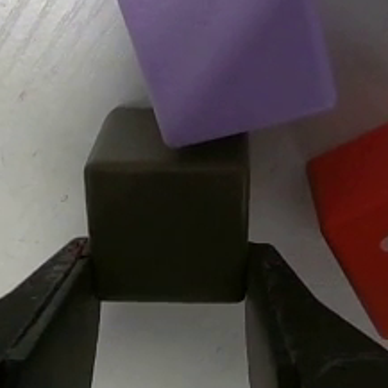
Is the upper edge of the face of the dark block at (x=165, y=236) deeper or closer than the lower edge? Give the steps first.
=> Normal (right, down, forward): x=-0.06, y=0.46, z=-0.89
Result: closer
